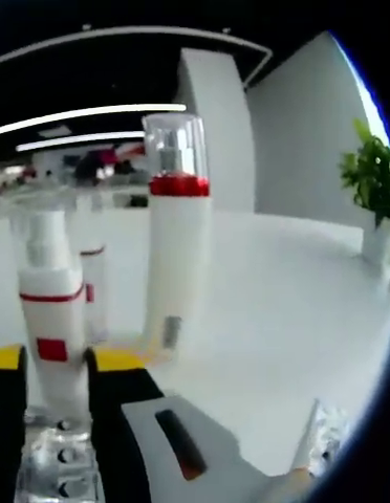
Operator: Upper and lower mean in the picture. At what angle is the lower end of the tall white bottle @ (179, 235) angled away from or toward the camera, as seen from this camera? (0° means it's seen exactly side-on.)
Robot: Away from the camera by 15 deg
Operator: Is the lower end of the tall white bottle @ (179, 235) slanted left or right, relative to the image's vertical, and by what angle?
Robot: Left by 3 deg
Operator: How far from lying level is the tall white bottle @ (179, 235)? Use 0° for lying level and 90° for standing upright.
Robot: 87 deg
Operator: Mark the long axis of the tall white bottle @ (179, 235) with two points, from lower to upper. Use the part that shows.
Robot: (160, 357) and (173, 113)
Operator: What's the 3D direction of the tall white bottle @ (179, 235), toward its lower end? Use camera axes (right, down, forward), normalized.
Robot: x=-0.10, y=0.96, z=0.25
